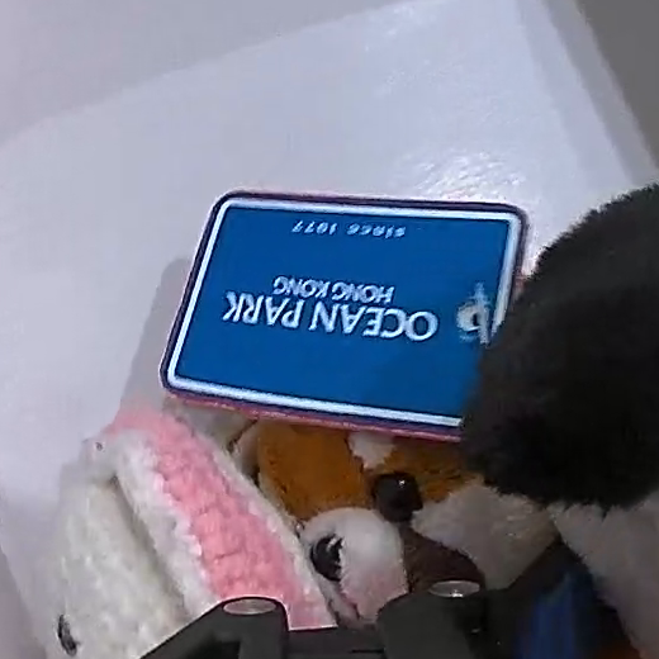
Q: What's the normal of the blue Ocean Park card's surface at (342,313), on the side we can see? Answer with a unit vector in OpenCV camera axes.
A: x=-0.36, y=-0.40, z=-0.84
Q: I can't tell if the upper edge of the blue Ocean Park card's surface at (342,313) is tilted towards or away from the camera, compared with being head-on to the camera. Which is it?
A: Away
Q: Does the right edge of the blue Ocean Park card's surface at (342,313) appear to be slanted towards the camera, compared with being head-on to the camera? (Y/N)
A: Y
